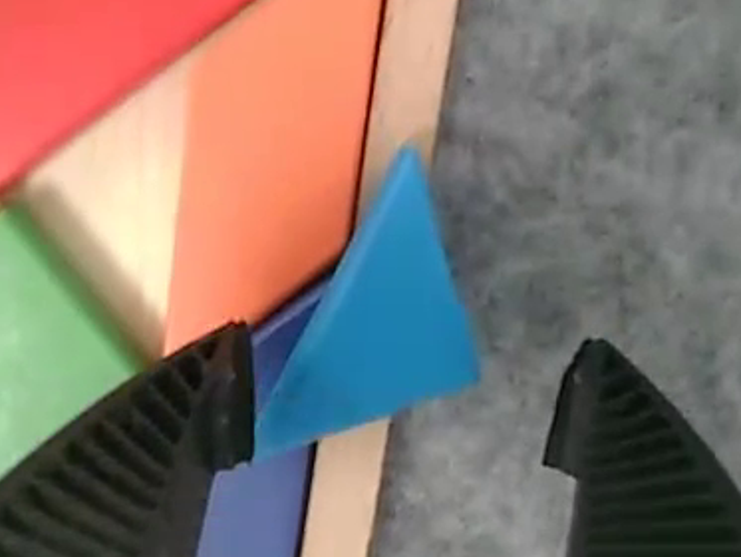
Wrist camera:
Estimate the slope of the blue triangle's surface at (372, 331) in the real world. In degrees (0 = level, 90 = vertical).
2°.
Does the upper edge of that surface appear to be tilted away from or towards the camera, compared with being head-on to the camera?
Towards.
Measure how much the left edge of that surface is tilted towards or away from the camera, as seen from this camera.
Towards by 5°.
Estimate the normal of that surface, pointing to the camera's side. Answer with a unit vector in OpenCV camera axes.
x=0.09, y=0.19, z=-0.98
